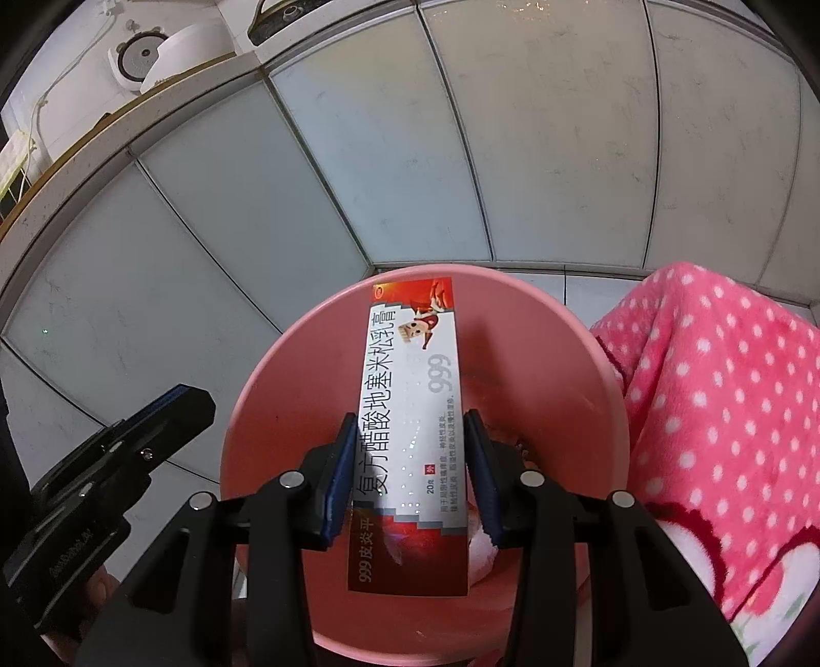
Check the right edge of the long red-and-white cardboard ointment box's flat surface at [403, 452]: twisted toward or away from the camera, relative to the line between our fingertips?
Toward the camera
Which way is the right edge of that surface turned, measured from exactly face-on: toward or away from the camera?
Toward the camera
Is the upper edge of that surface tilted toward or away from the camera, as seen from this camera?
Away from the camera
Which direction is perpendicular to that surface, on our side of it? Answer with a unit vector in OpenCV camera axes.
[-0.17, -0.58, -0.80]
